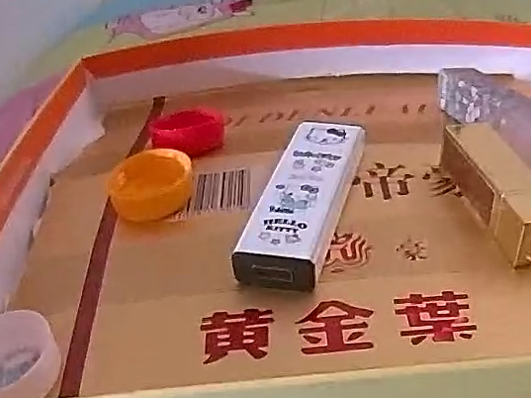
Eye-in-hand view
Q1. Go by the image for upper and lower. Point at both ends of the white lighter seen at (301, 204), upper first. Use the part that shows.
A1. (338, 116) and (265, 293)

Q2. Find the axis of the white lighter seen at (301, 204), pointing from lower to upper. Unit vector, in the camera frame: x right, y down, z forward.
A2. [0.28, -0.62, 0.73]

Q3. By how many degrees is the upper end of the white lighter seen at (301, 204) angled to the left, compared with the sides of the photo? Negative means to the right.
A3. -22

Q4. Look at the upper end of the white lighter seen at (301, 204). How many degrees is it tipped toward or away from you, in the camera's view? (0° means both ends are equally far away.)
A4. away from me by 50 degrees

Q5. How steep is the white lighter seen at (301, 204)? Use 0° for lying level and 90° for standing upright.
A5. 4 degrees

